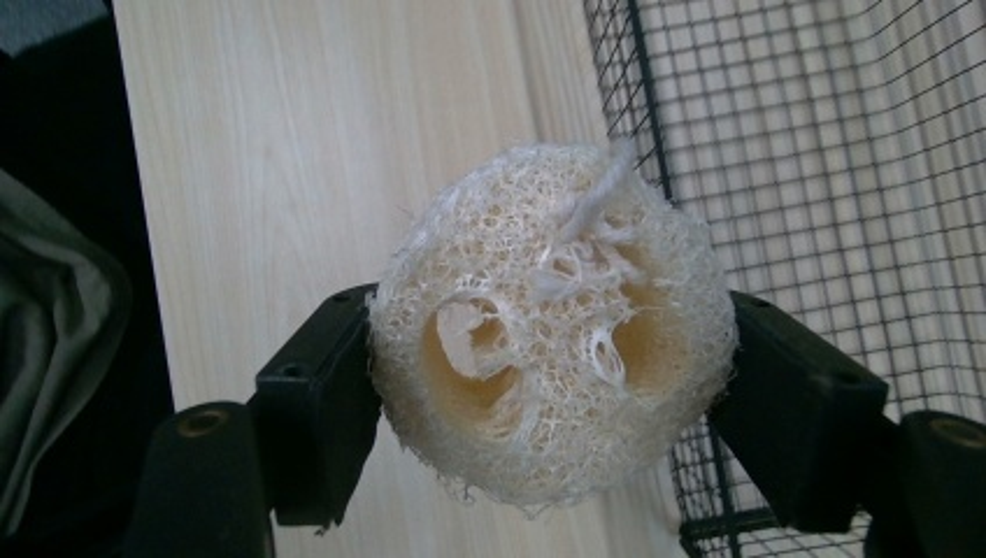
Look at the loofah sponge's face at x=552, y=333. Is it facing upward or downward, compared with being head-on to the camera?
down

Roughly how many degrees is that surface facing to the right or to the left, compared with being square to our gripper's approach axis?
1° right

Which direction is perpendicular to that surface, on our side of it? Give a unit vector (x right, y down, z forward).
[0.02, 0.17, -0.99]

